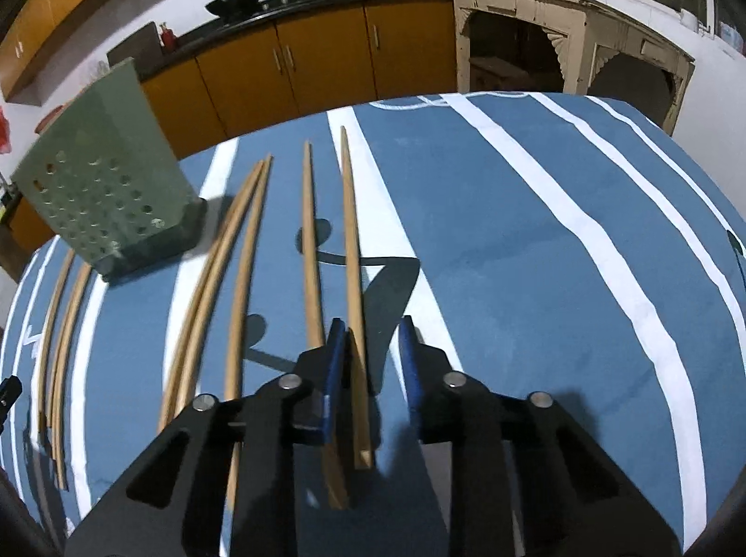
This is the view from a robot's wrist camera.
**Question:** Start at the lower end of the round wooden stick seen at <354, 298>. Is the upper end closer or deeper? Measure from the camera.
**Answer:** deeper

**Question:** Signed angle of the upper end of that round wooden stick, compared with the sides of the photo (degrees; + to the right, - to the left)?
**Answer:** -3

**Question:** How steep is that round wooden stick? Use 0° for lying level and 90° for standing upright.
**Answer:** 0 deg

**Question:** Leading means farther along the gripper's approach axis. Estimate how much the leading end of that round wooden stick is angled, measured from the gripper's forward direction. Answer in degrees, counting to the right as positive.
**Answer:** -6

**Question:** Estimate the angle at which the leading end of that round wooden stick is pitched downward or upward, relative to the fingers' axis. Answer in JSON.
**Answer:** {"direction": "up", "degrees": 36}

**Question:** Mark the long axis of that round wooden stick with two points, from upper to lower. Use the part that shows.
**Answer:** <346, 126> and <366, 468>

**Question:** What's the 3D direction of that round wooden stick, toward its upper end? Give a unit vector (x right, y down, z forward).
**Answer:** x=-0.09, y=-0.82, z=0.56

